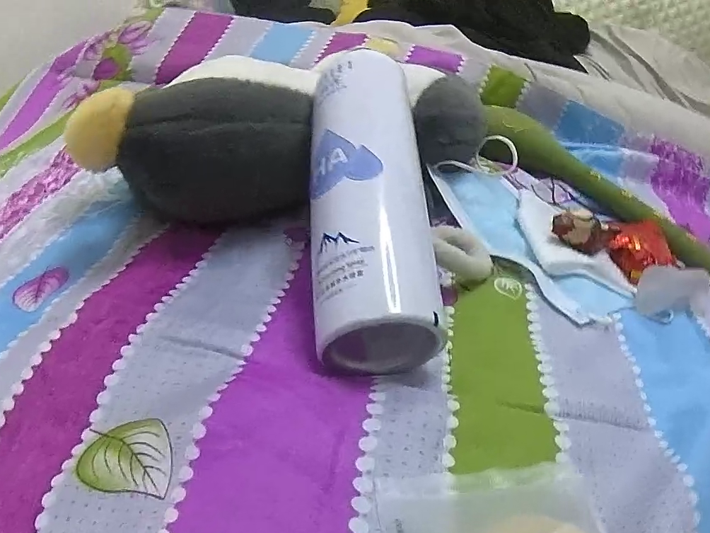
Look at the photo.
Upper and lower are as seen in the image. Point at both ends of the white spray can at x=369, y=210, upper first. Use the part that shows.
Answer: x=363, y=48 and x=384, y=374
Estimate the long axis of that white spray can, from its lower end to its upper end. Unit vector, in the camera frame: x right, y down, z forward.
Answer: x=-0.07, y=-0.83, z=0.56
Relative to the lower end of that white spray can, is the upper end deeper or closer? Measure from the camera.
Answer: Deeper.
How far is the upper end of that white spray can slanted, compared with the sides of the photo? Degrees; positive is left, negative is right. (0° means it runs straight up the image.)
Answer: 4
